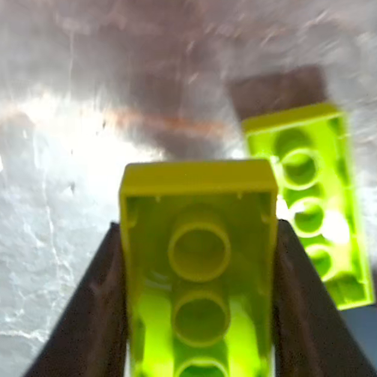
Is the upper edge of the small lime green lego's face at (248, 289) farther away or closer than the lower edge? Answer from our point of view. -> closer
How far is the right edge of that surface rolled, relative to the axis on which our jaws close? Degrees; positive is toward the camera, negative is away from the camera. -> 1
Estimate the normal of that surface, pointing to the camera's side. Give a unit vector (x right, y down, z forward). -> [-0.03, 0.46, -0.89]
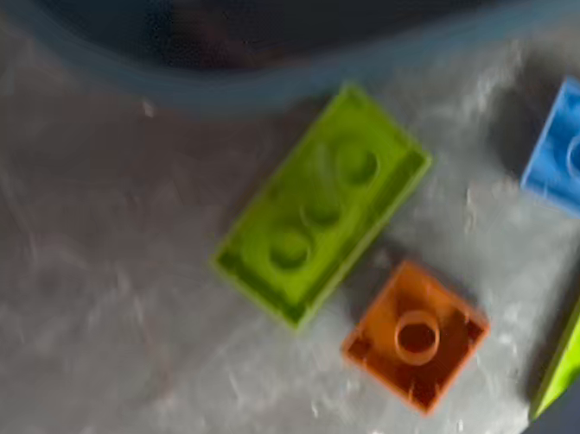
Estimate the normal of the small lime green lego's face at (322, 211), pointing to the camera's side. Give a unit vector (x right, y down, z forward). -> [-0.20, 0.07, -0.98]
